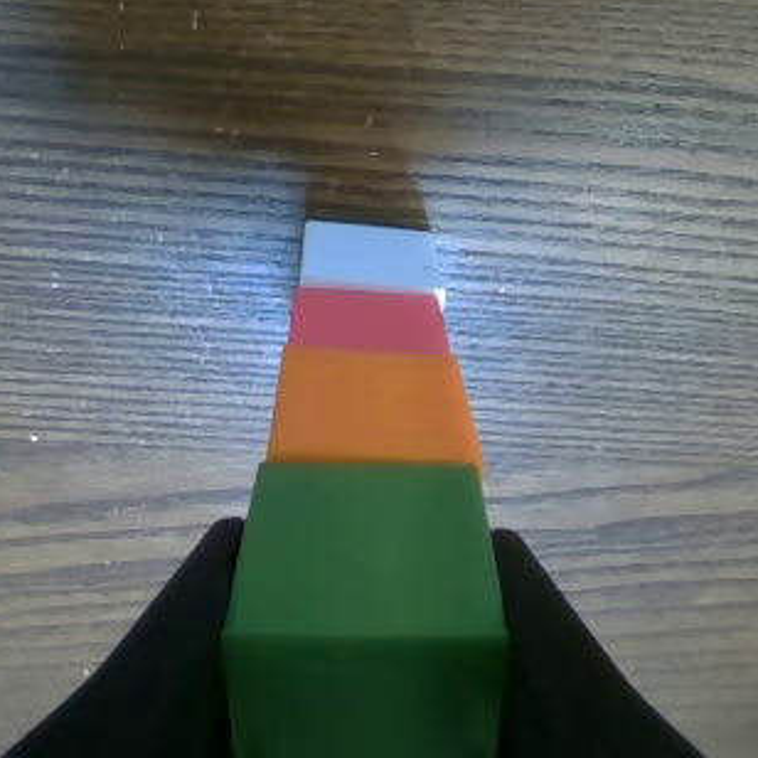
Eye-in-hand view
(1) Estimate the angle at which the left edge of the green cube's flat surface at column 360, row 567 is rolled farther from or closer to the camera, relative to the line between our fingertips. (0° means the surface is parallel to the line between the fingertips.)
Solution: closer by 5 degrees
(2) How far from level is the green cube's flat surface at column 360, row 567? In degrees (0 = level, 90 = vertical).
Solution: 88 degrees
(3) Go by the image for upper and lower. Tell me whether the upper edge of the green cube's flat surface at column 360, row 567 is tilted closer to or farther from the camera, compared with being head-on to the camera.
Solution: farther
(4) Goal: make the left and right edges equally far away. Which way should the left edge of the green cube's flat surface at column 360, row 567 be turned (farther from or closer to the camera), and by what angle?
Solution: turn it farther from the camera by 3 degrees
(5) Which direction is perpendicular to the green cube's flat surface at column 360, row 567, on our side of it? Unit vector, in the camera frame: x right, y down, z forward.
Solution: [0.05, -0.82, -0.57]
